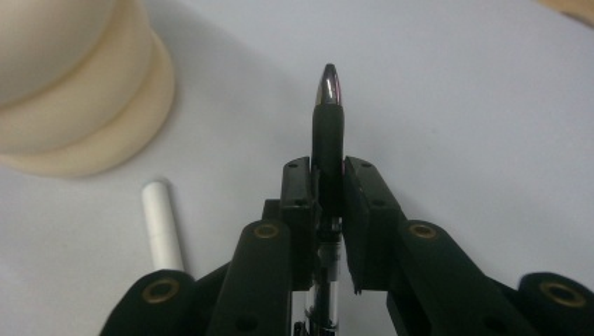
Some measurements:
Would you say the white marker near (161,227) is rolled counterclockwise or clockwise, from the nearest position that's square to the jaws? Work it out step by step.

Ends: upper (153,182); lower (169,273)
Axis, lower to upper (right, down, forward): [-0.30, -0.91, 0.28]
Fingers: [-0.01, -0.31, 0.95]
Result: CCW

